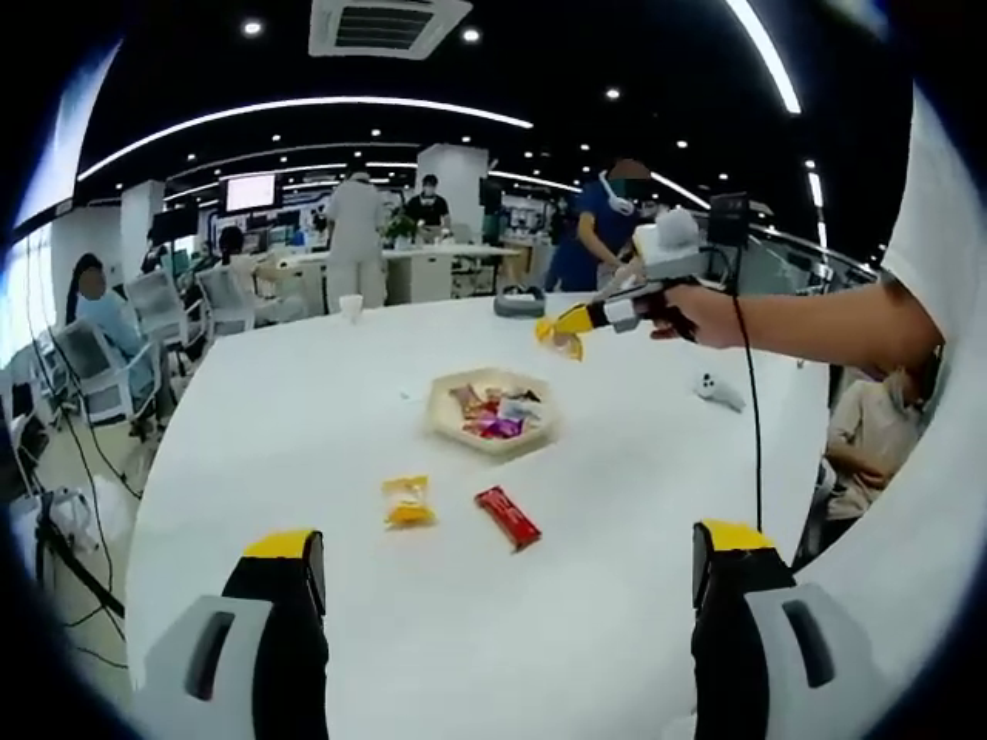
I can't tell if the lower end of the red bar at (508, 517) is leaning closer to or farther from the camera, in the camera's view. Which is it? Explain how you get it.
Ends: lower (533, 544); upper (483, 489)
Axis, upper to lower (right, down, forward): (0.54, 0.37, -0.75)
Result: Closer.

